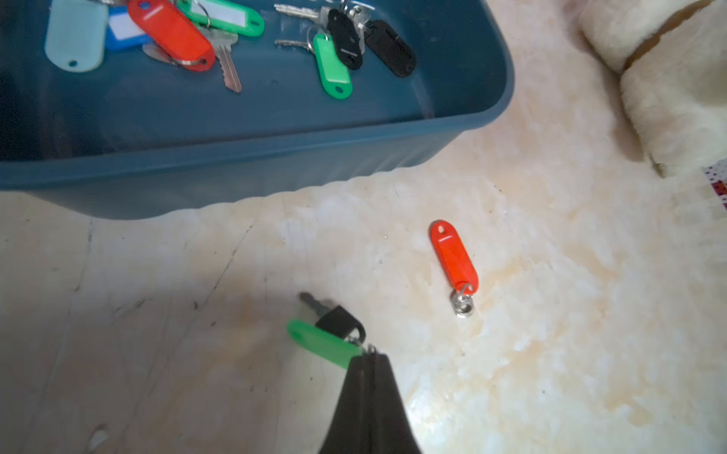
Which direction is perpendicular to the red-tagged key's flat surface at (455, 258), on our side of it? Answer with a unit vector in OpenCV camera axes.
(0.25, -0.36, -0.90)

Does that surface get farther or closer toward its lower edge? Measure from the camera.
Closer.

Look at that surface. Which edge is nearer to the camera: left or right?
Left.

